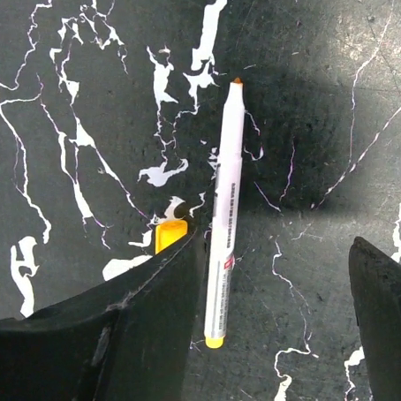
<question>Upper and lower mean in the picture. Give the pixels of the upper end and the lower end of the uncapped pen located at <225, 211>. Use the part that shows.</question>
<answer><237, 78> and <213, 348></answer>
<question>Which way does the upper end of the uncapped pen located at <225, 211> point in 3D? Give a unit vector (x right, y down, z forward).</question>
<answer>[0.05, -0.91, -0.41]</answer>
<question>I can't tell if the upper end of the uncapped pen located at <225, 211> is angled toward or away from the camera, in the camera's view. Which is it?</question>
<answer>Toward the camera.</answer>
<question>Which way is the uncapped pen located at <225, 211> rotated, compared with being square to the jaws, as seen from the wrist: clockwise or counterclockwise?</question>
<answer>Clockwise.</answer>
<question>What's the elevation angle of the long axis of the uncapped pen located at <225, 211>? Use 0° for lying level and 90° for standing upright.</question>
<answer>1 degree.</answer>
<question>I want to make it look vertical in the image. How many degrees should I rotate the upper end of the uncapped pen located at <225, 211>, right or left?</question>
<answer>Turn it 5 degrees left.</answer>
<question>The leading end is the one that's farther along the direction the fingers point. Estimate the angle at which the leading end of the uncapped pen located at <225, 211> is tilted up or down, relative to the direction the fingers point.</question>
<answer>62 degrees up.</answer>
